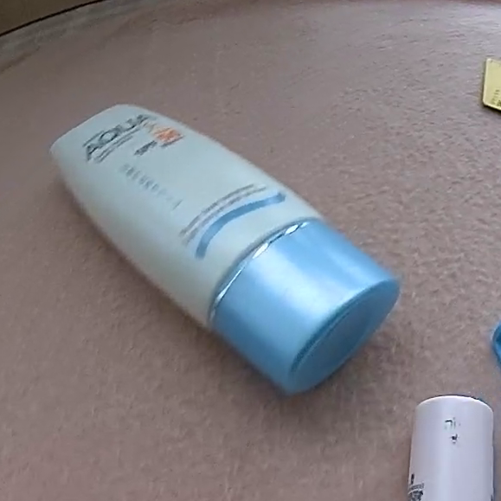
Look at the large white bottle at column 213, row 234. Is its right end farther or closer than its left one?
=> closer
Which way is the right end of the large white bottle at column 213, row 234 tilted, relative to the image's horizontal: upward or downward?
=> down
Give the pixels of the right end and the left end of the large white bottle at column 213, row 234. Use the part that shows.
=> column 359, row 352 and column 71, row 120
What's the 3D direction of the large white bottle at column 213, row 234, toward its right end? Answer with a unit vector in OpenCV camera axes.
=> [0.66, 0.52, -0.54]
